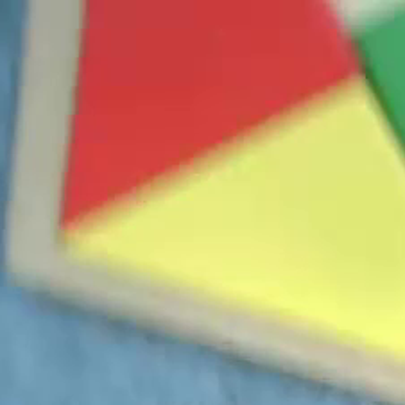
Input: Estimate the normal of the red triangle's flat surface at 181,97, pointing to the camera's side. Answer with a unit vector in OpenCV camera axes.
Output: [-0.38, 0.15, -0.91]
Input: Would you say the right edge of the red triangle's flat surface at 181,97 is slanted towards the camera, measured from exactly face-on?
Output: Yes.
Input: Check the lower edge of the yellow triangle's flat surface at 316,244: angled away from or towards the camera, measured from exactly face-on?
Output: Away from the camera.
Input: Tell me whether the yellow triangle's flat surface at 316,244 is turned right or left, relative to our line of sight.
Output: Left.
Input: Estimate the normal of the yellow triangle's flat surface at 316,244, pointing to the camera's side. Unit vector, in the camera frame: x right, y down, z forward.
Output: [-0.38, 0.18, -0.91]
